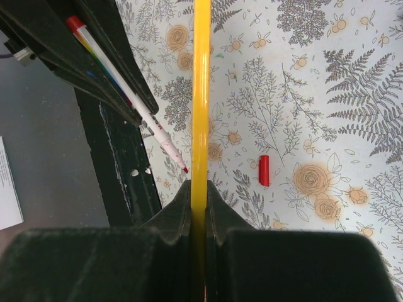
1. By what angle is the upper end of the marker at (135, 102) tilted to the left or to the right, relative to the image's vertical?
37 deg left
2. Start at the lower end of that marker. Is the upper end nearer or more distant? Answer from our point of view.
nearer
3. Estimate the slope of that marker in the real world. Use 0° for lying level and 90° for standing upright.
37 deg
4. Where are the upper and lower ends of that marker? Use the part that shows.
(70, 16) and (188, 171)
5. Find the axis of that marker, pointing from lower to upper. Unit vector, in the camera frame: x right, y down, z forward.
x=-0.50, y=-0.73, z=-0.48
